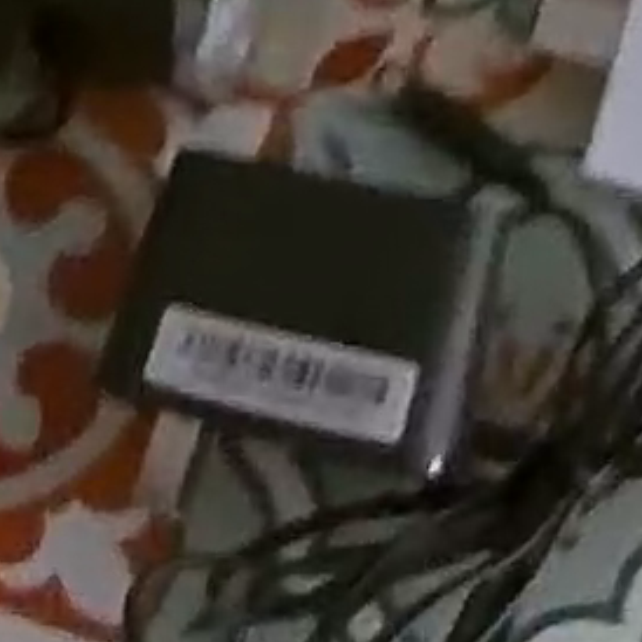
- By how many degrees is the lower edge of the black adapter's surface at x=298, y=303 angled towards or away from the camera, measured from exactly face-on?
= 14° towards the camera.
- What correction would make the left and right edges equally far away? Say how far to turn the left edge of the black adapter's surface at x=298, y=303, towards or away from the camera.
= Turn it 8° towards the camera.
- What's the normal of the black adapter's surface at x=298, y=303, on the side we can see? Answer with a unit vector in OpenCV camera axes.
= x=-0.12, y=-0.23, z=-0.97
